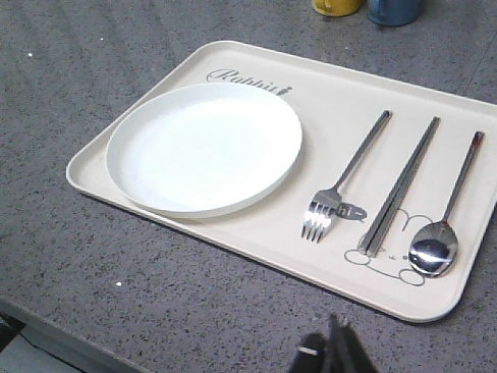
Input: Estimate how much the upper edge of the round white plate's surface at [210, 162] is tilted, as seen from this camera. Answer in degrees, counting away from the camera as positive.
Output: 48
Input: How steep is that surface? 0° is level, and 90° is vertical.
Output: 1 deg
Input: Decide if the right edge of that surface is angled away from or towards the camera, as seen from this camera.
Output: towards
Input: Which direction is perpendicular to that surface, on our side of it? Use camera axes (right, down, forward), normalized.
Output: (-0.15, -0.70, -0.70)
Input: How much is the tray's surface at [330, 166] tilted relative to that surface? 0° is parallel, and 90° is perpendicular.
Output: 1 deg
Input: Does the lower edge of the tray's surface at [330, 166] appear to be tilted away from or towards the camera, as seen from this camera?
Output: towards
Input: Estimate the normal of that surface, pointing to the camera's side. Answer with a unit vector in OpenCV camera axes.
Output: (-0.13, -0.70, -0.70)
